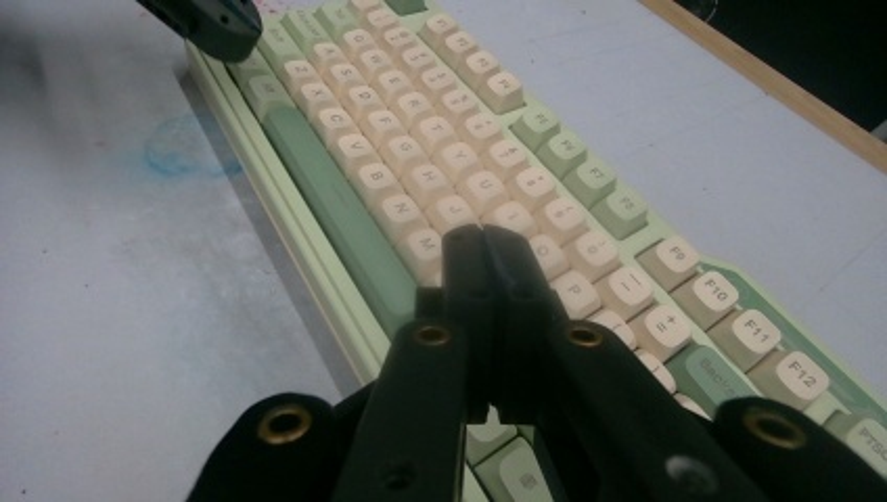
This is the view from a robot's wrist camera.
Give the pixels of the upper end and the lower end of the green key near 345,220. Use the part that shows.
274,109 and 411,323
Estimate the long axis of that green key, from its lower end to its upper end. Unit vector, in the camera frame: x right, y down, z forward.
x=-0.54, y=-0.74, z=0.41
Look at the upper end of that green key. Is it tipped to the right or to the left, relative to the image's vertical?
Left.
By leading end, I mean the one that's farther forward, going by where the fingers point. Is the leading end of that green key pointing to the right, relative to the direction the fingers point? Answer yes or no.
No.
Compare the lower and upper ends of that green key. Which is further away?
Upper.
